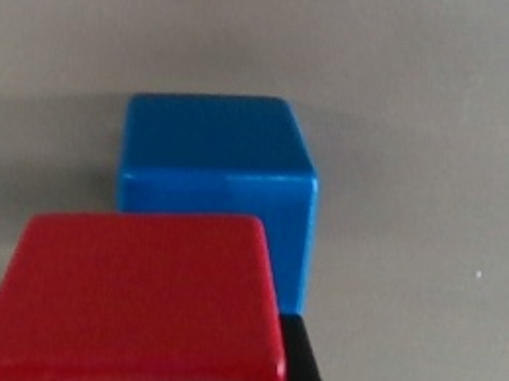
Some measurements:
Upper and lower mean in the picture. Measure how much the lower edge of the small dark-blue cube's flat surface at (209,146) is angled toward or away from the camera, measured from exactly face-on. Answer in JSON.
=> {"direction": "toward", "degrees": 64}
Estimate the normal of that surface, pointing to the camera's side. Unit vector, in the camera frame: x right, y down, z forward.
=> (0.09, -0.87, -0.49)
